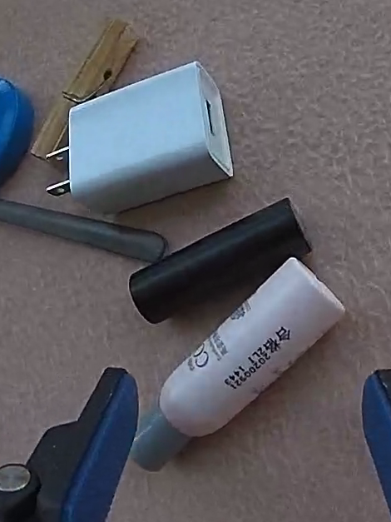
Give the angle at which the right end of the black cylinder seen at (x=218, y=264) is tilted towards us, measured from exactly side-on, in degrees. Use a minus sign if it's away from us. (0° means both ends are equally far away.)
13
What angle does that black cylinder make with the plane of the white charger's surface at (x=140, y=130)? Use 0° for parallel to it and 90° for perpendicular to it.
1°.
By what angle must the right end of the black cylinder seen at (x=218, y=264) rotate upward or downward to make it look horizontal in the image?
Turn it down by 26°.
